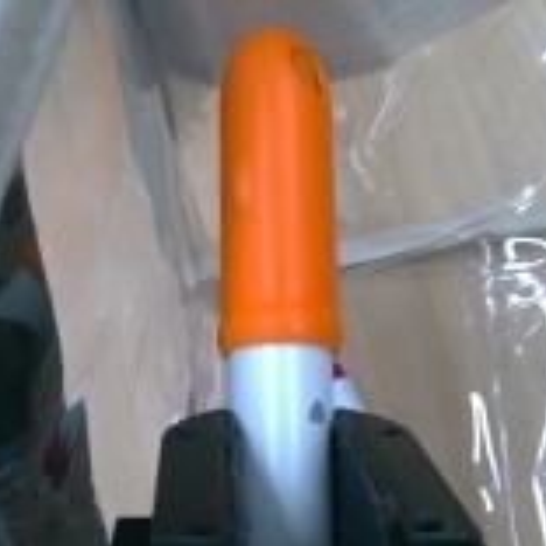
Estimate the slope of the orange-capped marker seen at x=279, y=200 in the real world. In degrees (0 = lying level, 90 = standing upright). 3°
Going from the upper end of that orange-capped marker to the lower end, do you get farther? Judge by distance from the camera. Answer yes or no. No
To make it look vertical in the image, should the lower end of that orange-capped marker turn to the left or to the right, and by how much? Turn it 2° to the left
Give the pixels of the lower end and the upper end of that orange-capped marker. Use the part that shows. x=284, y=353 and x=273, y=29
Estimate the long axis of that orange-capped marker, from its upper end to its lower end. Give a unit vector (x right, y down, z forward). x=0.04, y=0.96, z=-0.29
